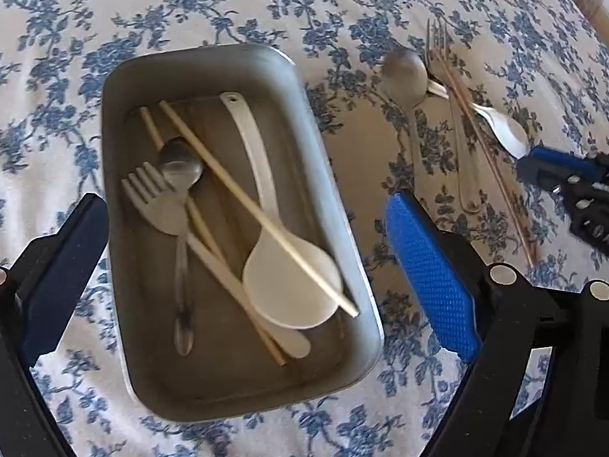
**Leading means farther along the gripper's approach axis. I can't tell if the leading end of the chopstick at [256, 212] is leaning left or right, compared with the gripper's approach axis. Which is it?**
left

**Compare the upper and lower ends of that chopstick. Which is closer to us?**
lower

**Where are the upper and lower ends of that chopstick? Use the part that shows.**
[160, 101] and [356, 317]

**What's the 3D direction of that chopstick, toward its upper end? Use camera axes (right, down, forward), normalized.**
x=-0.67, y=-0.70, z=0.22

